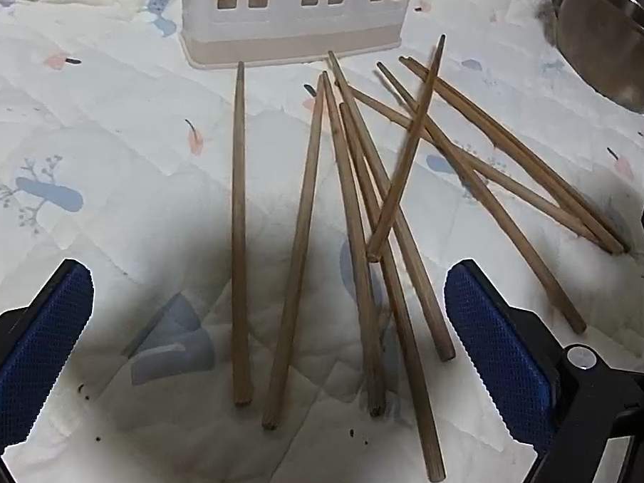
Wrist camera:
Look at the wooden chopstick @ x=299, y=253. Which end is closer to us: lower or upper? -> Lower.
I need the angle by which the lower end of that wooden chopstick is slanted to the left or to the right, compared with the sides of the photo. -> Left by 8°.
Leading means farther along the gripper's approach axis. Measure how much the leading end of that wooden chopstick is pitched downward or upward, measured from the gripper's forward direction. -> Up by 28°.
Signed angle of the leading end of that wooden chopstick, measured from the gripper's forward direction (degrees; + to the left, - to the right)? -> -11
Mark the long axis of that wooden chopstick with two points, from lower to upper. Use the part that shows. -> x=270, y=429 and x=322, y=74
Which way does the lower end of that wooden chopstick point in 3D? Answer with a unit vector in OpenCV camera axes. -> [-0.08, 0.82, -0.56]
